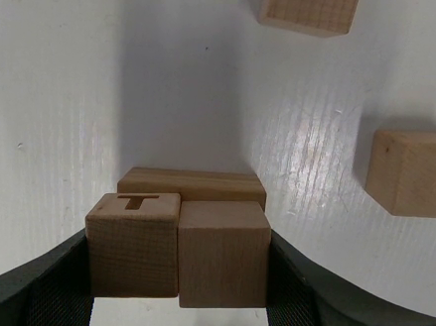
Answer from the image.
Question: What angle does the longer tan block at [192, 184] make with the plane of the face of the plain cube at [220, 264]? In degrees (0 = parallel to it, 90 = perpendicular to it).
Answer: 6 degrees

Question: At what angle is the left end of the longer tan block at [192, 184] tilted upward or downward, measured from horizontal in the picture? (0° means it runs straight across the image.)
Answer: 6 degrees up

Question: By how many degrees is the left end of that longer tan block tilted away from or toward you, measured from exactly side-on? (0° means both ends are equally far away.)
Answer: 6 degrees away

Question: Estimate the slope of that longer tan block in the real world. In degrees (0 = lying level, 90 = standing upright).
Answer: 5 degrees

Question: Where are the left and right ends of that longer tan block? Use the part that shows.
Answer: [118, 177] and [266, 192]

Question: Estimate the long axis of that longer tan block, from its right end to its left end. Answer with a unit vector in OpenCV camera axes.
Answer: [-0.99, -0.10, 0.04]

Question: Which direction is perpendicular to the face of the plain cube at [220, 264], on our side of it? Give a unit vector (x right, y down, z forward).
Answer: [0.05, 0.17, -0.98]

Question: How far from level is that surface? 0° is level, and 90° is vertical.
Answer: 6 degrees

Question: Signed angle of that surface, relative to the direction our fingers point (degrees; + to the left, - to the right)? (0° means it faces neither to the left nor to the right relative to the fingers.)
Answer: 0

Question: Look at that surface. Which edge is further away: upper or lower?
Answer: Lower

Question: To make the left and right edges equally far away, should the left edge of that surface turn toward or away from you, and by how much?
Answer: Turn it 3 degrees away from me

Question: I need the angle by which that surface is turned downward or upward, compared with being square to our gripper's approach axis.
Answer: 37 degrees up

